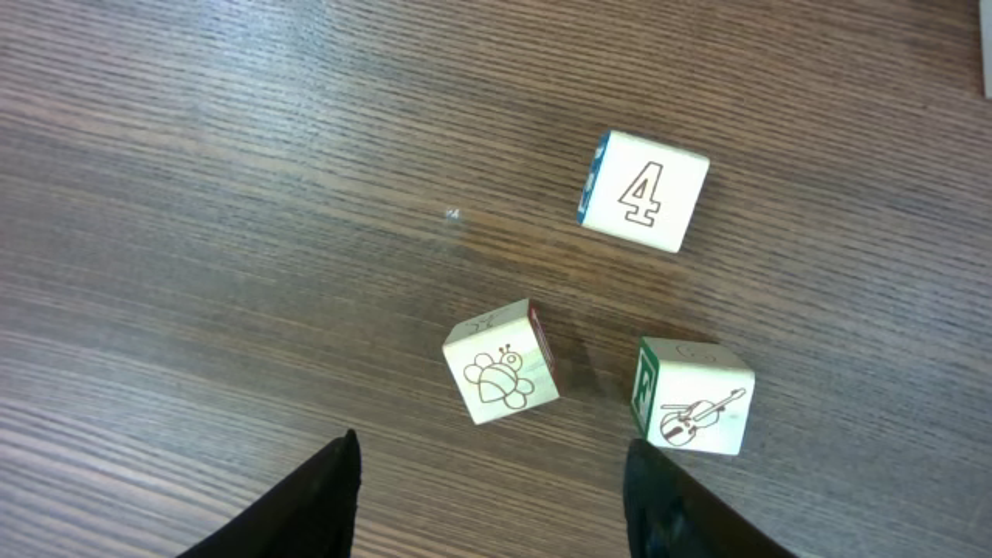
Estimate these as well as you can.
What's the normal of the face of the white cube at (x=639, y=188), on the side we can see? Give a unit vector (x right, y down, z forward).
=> [-0.07, 0.20, -0.98]
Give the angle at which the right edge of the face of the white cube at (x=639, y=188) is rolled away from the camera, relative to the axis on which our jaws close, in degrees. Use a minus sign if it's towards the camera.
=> -4
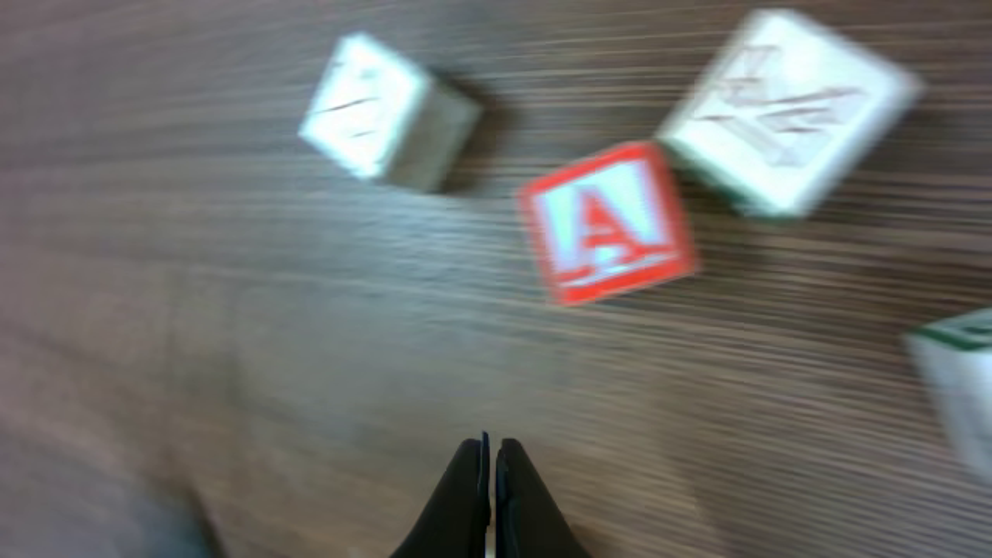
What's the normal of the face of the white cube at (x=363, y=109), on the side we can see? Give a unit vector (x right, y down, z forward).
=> [-0.36, 0.05, -0.93]
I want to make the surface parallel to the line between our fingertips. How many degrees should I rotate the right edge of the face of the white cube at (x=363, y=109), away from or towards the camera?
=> turn it 22 deg away from the camera
